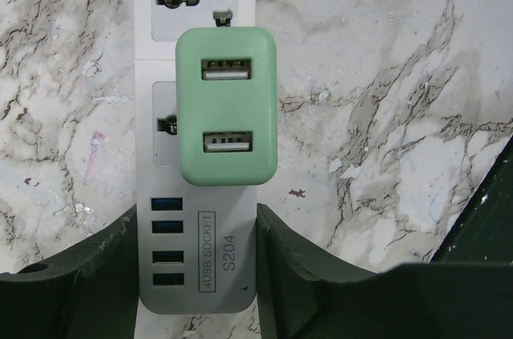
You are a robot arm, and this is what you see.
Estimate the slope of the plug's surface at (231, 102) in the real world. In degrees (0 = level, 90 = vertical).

9 degrees

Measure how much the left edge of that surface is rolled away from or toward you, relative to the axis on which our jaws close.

1 degree away

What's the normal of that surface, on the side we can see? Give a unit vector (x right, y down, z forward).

x=0.12, y=0.06, z=-0.99

